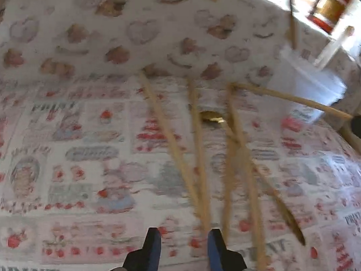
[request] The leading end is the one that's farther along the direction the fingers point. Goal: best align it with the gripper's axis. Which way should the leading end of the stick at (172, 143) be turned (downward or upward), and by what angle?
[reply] Turn it 47° down
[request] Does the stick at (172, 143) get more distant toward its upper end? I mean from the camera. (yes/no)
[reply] Yes
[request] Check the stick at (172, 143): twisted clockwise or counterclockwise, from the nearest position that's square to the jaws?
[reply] CCW
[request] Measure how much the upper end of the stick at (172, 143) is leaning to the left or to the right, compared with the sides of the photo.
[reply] 24° left
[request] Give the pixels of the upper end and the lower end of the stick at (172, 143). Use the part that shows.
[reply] (140, 71) and (204, 216)
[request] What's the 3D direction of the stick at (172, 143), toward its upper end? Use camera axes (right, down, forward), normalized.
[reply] x=-0.34, y=-0.72, z=0.61
